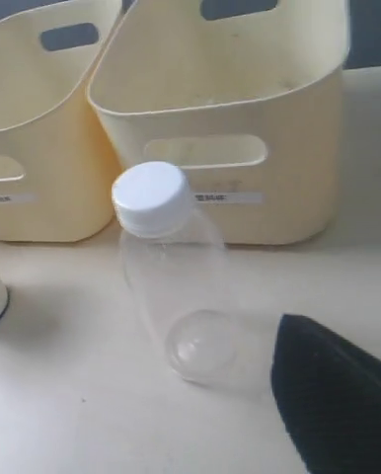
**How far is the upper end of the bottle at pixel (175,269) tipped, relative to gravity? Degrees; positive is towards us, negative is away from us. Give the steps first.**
Ends: upper (146,162); lower (207,385)
Axis, lower to upper (right, down, forward): [-0.15, -0.70, -0.69]
Up: [-0.18, -0.68, -0.71]
Result: -1

